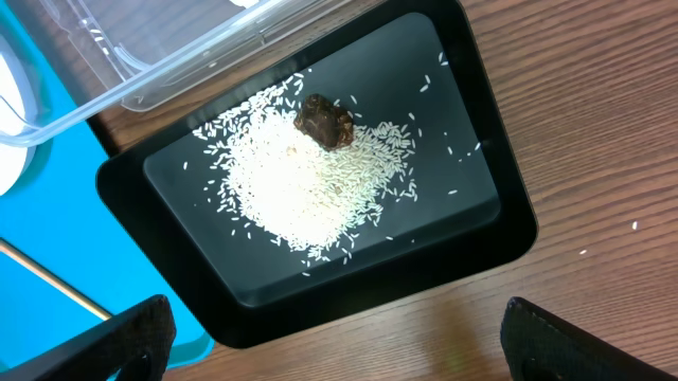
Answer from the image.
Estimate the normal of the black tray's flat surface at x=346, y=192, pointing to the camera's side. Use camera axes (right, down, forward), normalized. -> x=-0.09, y=0.39, z=-0.92
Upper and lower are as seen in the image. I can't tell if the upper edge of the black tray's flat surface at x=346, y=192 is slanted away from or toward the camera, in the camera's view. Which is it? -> Toward the camera
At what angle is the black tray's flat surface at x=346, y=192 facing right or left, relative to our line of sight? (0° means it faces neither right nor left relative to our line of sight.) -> Left by 4°
